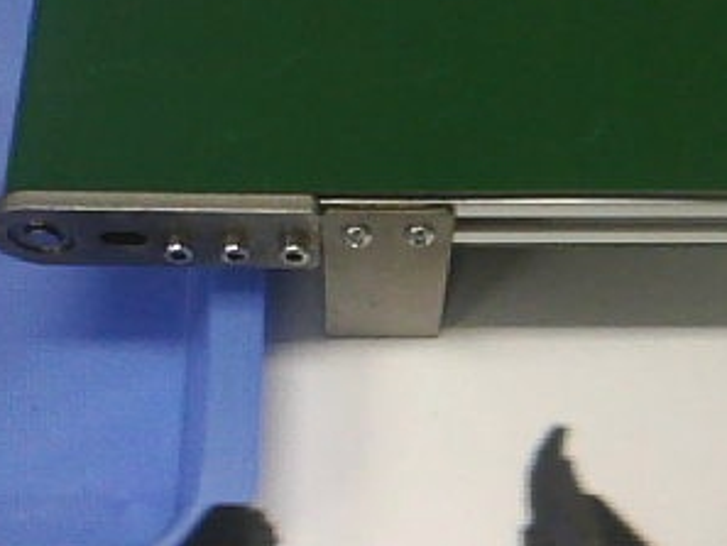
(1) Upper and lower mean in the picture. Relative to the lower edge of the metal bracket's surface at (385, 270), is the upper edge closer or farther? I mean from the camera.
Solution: closer
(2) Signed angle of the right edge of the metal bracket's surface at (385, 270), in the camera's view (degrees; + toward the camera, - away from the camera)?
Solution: -4
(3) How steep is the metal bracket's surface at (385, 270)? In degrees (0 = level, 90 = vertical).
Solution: 89°
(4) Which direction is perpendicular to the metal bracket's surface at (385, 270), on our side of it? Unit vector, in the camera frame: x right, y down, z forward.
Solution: [0.03, 0.88, -0.47]
